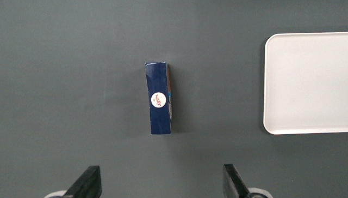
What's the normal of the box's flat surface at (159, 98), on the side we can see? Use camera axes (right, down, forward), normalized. (0.02, 0.15, -0.99)
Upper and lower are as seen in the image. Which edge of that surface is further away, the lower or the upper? Lower.
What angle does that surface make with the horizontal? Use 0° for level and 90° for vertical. 2 degrees.
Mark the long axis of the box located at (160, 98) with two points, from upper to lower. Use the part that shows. (157, 62) and (162, 134)
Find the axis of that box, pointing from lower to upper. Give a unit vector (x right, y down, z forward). (-0.05, -0.99, -0.15)
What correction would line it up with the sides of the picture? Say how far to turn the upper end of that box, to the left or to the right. Turn it right by 4 degrees.
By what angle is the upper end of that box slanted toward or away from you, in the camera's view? Toward by 9 degrees.
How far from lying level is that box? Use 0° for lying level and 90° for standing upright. 1 degree.
